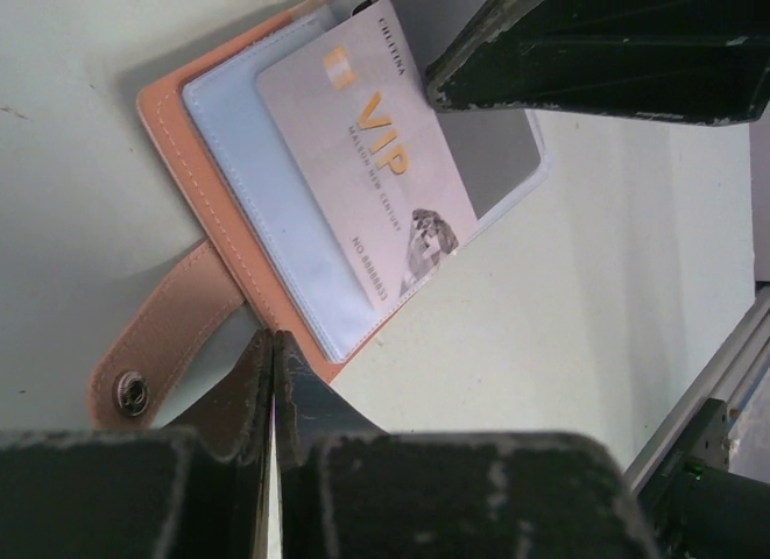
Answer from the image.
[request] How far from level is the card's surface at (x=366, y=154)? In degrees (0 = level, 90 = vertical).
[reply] 8°.
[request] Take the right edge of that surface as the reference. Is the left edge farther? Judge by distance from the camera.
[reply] No.
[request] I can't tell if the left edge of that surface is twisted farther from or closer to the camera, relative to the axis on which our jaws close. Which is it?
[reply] Closer.
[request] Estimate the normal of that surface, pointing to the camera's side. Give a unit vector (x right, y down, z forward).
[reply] (0.64, 0.12, -0.76)
